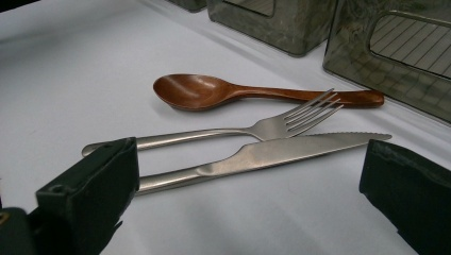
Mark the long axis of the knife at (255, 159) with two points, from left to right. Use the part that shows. (134, 188) and (388, 127)
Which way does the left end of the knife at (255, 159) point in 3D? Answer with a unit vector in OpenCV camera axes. x=-0.97, y=0.23, z=-0.02
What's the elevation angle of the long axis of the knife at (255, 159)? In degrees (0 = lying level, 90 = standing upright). 1 deg
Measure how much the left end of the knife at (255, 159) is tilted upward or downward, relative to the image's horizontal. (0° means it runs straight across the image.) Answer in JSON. {"direction": "down", "degrees": 14}
